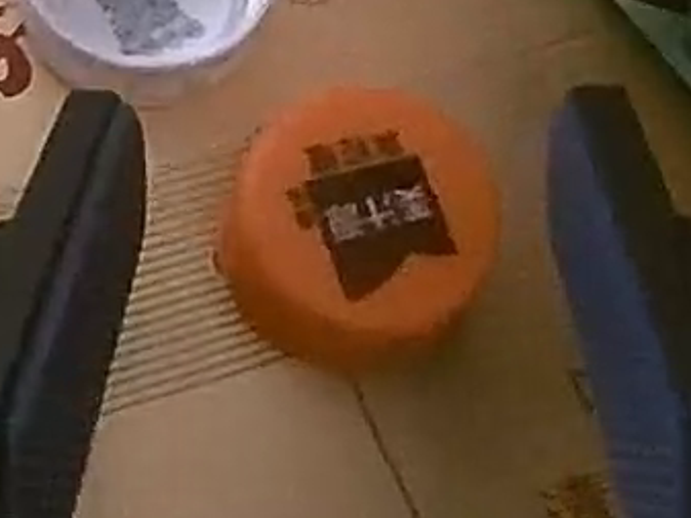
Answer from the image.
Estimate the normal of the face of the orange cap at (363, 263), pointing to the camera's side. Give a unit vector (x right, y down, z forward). (0.23, -0.30, -0.93)
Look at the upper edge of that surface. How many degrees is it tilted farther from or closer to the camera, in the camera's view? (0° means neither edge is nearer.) 18 degrees farther from the camera
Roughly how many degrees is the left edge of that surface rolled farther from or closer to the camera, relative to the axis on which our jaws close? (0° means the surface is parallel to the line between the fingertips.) 13 degrees closer to the camera
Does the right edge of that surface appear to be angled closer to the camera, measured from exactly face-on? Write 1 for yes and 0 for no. 0
